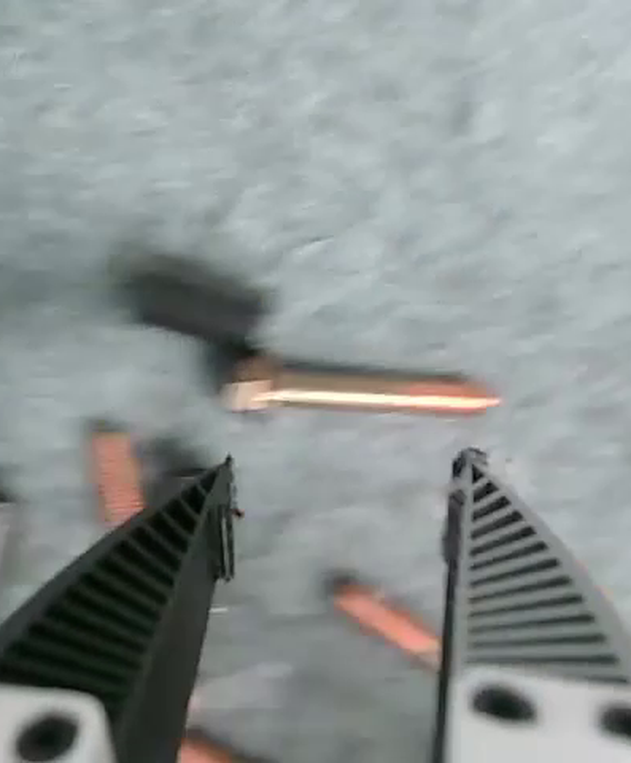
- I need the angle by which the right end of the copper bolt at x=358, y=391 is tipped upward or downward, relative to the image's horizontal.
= Downward by 3°.
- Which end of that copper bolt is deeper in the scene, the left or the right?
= The right end.
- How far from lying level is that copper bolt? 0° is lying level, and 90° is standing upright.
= 0°.
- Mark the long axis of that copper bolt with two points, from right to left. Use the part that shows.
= x=499, y=399 and x=225, y=383
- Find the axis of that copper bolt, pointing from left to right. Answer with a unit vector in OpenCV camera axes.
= (0.97, 0.06, 0.25)
